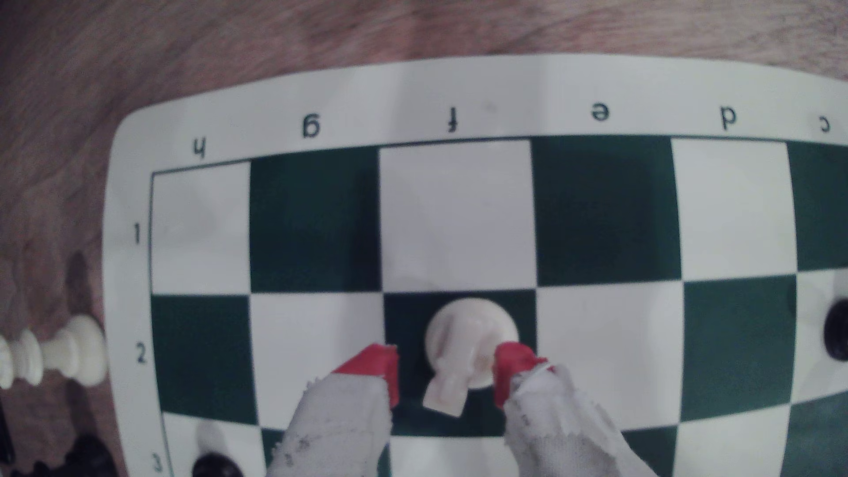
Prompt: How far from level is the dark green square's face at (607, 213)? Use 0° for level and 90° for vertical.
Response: 0°

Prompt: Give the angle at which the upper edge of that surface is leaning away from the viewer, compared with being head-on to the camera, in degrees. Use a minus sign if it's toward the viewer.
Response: 7

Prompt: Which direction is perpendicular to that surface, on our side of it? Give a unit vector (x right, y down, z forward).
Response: [-0.17, -0.08, -0.98]

